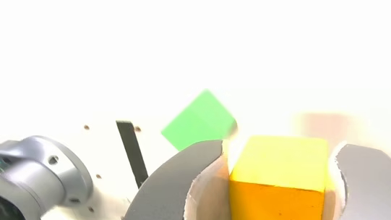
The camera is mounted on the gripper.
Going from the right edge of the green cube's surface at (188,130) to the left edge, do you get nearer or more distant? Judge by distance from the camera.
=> more distant
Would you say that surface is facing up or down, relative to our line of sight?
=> down
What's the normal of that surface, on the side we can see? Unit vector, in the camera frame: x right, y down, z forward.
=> (-0.32, 0.34, -0.89)
